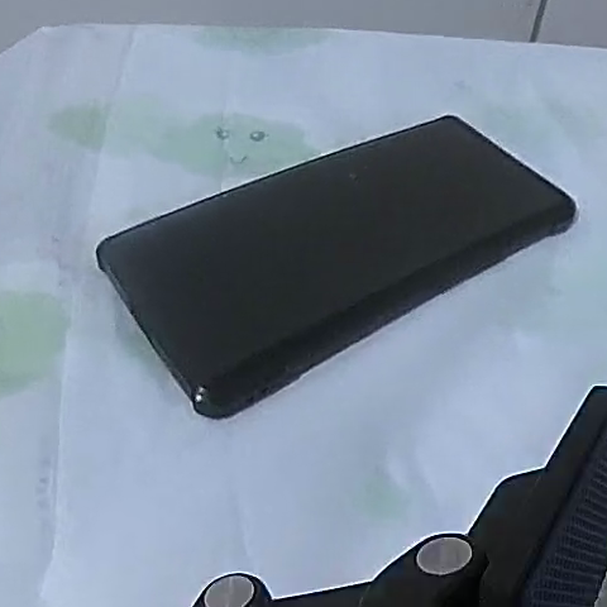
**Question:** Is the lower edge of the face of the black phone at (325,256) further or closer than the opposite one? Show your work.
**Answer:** Normal (right, down, forward): (0.01, -0.74, -0.67)
Result: Closer

